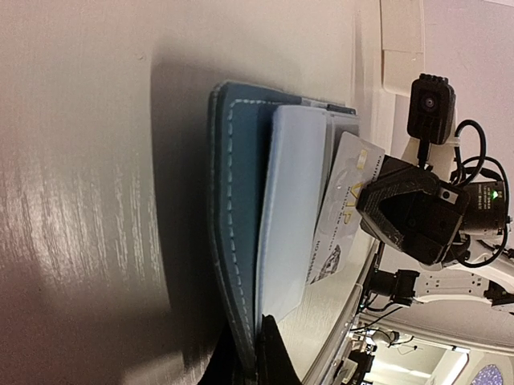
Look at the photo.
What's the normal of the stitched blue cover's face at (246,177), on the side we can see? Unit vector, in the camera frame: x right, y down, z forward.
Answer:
(0.87, 0.13, -0.48)
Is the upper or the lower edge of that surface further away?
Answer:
Lower
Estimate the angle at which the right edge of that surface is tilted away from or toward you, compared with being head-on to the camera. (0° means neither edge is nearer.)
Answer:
58° away
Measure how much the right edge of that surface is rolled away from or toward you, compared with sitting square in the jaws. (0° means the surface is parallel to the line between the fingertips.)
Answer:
59° away
